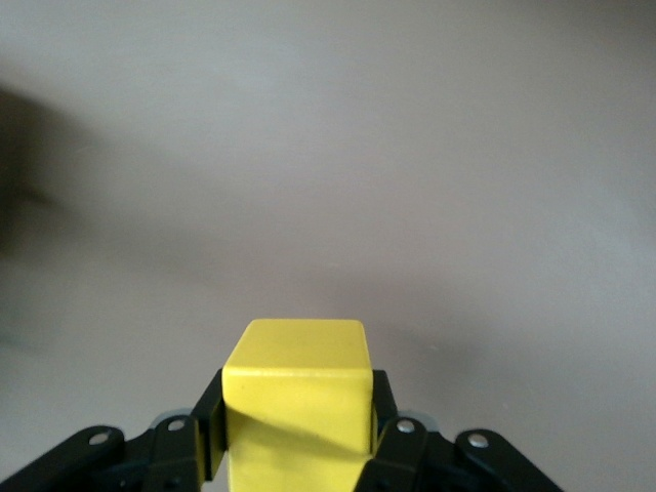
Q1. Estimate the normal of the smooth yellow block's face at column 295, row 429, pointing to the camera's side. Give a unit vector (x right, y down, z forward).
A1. [0.01, 0.12, -0.99]

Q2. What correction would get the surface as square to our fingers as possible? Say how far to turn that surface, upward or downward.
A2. turn it 1° upward

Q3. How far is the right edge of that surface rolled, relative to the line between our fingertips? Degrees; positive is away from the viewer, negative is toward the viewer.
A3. 1

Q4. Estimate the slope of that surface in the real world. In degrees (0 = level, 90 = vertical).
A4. 6°

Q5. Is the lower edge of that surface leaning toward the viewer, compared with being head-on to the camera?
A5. no

